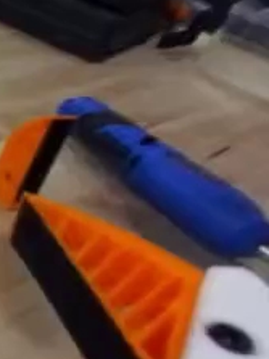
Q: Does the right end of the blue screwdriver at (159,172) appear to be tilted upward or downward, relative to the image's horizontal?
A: down
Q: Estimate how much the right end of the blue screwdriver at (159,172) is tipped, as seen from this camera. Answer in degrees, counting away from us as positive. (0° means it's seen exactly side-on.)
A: -31
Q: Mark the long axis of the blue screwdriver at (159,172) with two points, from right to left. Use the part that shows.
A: (268,256) and (65,100)
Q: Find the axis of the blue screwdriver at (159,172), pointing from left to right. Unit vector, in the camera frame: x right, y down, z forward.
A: [0.62, 0.60, -0.51]
